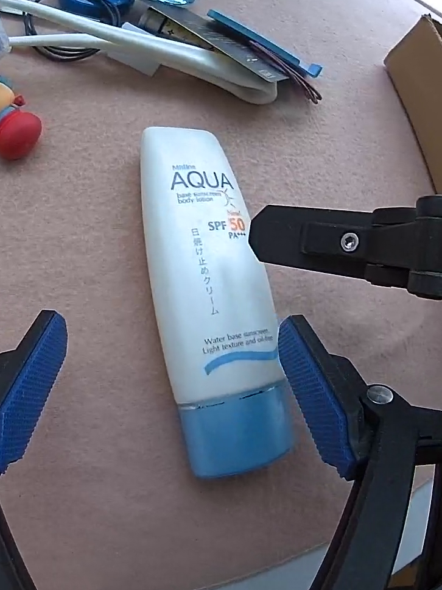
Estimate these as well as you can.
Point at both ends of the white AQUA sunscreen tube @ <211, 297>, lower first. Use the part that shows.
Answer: <250, 472> and <170, 122>
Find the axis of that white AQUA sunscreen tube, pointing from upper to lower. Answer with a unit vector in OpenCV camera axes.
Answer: (0.23, 0.96, -0.18)
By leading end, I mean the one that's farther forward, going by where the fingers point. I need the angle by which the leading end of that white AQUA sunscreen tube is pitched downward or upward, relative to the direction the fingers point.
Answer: 50° up
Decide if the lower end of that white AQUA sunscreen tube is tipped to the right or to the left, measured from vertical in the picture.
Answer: right
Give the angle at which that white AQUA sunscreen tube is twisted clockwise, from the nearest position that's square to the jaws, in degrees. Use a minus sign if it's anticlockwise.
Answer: -14
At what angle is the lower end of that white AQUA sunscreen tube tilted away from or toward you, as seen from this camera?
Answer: 13° toward
